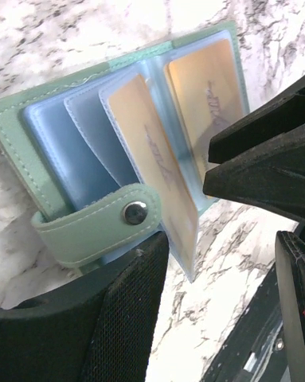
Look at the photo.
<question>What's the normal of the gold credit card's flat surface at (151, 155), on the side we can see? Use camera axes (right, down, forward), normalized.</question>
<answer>(0.91, -0.22, -0.36)</answer>
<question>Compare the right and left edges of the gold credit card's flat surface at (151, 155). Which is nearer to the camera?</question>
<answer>left</answer>
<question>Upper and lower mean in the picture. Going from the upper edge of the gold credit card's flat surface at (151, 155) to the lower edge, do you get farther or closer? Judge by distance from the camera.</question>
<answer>closer</answer>
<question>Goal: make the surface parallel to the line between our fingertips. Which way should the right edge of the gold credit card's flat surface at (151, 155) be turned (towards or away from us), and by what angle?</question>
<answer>turn it 75° towards us</answer>
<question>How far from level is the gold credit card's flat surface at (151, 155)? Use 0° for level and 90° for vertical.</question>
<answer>33°</answer>
